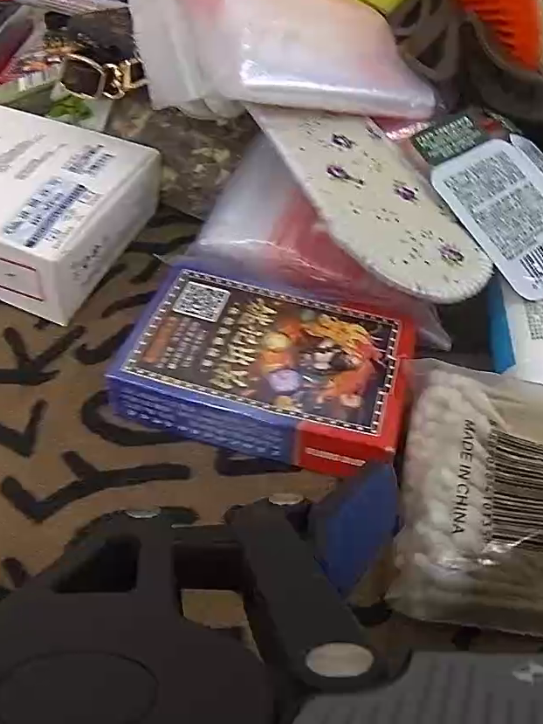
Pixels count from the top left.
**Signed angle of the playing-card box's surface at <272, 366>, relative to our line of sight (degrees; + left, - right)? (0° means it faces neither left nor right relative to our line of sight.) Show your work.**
Normal (right, down, forward): [0.07, -0.70, -0.72]
Result: -5

